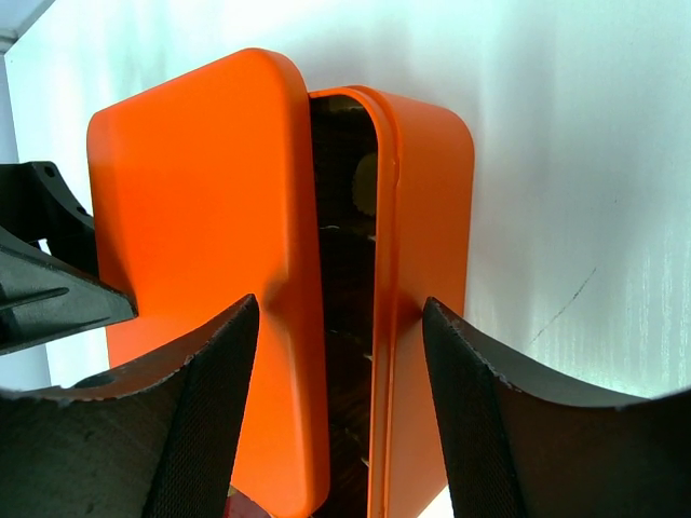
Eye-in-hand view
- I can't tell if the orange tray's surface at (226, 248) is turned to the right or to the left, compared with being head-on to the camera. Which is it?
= left
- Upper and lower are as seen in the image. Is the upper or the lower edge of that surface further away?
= lower
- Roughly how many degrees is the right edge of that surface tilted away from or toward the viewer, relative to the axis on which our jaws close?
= 41° toward
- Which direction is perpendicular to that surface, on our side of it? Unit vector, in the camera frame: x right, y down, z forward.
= x=-0.66, y=0.15, z=-0.74
